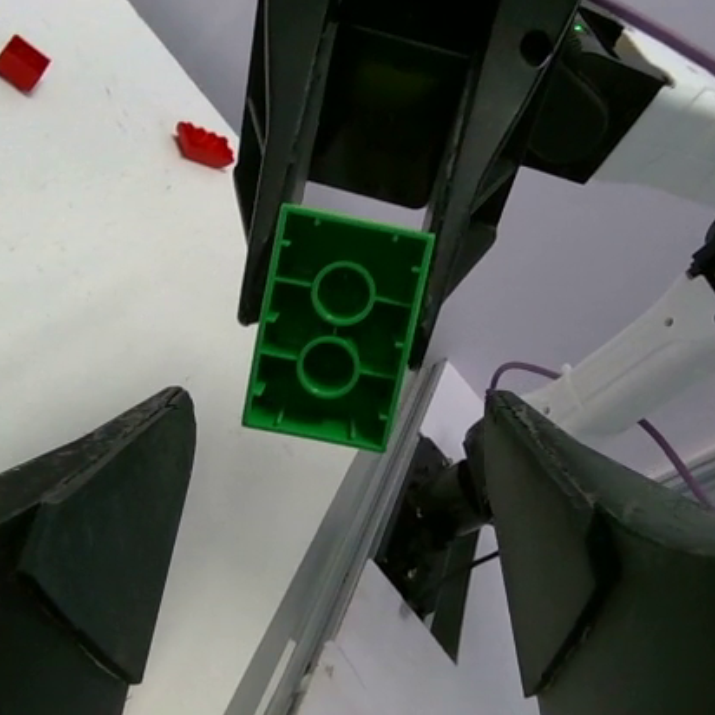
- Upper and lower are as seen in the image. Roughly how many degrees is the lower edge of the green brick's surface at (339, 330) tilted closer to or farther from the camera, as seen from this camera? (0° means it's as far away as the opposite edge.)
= 8° farther
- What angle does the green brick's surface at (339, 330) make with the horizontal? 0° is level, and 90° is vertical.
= 69°
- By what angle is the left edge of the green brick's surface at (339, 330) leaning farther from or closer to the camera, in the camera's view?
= 2° farther
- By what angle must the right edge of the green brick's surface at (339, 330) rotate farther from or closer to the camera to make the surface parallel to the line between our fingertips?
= 0°
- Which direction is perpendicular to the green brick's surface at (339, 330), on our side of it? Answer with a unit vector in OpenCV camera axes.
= (-0.01, 0.18, -0.98)
